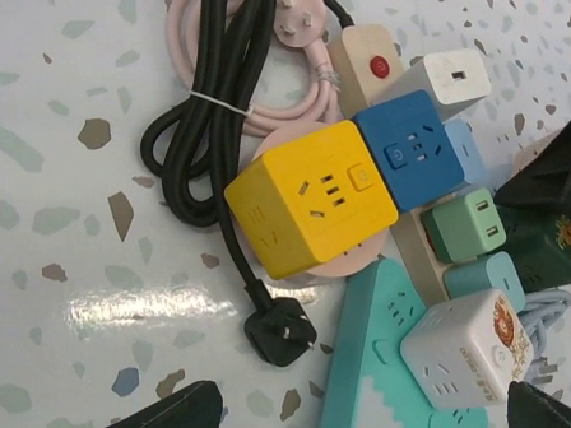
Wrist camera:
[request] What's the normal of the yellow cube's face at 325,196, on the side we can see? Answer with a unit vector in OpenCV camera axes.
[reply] [0.38, -0.23, -0.90]
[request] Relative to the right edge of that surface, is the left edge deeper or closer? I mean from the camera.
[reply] Closer.
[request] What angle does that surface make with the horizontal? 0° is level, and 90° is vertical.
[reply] 2 degrees.
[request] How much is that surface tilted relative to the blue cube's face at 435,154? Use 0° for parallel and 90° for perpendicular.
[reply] 3 degrees.
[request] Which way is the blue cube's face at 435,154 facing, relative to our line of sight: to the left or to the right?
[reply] To the right.
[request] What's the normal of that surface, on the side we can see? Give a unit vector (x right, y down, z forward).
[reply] [0.40, -0.27, -0.87]
